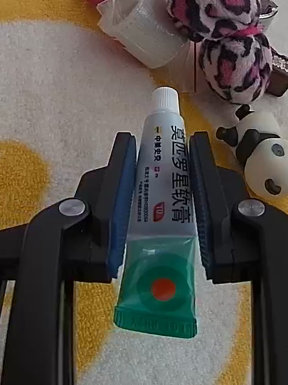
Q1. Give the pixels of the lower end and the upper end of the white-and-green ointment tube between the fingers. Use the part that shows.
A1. <156, 337> and <166, 87>

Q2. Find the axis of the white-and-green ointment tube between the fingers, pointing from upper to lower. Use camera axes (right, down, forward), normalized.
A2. [-0.07, 0.87, -0.49]

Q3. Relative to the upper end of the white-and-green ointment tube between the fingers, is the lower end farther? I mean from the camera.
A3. No

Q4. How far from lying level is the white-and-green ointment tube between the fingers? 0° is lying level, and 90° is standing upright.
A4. 11 degrees

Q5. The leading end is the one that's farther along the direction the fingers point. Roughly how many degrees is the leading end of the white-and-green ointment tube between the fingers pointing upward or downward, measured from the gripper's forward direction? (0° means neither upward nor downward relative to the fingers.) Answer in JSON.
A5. {"direction": "up", "degrees": 22}

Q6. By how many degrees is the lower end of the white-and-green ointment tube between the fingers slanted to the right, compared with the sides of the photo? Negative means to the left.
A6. -2

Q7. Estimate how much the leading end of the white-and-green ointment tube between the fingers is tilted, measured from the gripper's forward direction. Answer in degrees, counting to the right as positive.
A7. 2

